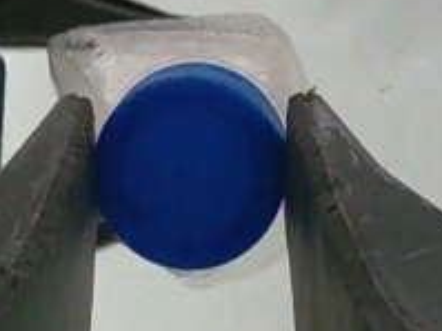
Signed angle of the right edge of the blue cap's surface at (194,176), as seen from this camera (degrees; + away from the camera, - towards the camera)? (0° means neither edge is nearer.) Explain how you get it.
Normal (right, down, forward): [0.01, 0.18, -0.98]
Result: -1
